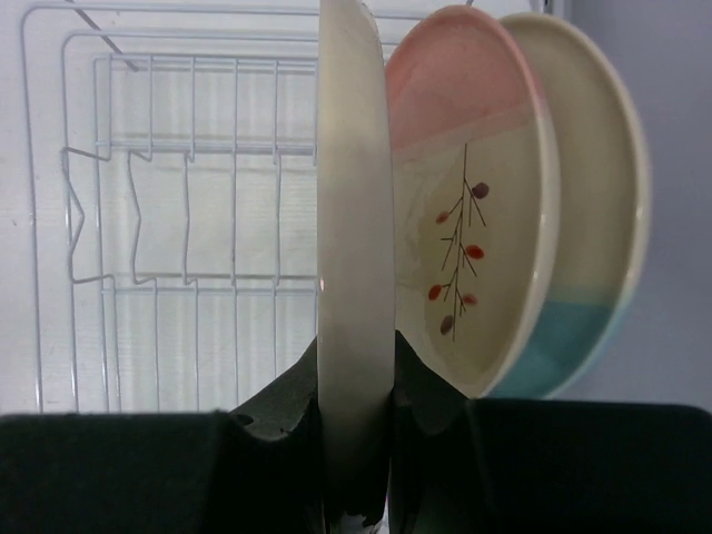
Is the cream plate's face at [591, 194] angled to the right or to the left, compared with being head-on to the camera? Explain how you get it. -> Normal (right, down, forward): (-0.94, 0.01, -0.34)
Result: Left.
